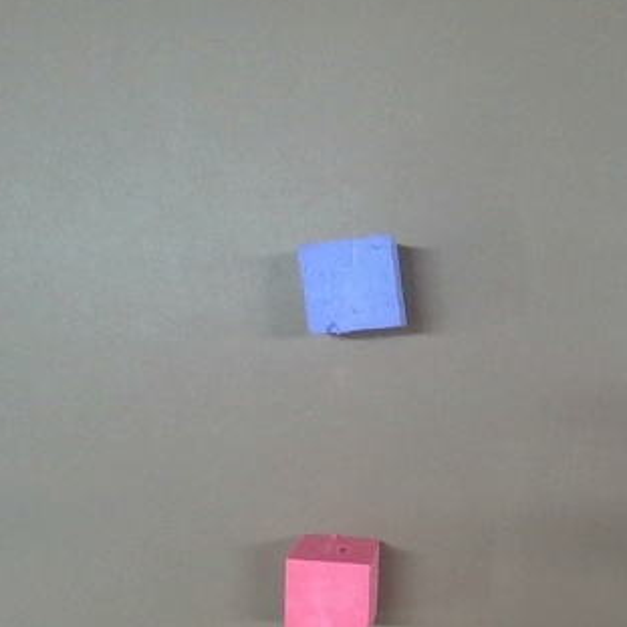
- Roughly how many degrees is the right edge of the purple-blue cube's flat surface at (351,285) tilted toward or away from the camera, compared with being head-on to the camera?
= toward the camera by 7°
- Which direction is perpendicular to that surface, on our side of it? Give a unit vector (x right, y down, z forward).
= (-0.17, 0.03, -0.99)
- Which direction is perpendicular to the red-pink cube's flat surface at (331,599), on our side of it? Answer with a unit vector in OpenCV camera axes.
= (-0.24, -0.01, -0.97)
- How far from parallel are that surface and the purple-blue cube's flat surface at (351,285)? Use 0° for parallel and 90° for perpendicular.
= 5°
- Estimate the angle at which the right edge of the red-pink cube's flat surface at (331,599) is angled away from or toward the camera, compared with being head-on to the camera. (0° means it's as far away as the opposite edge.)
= toward the camera by 13°
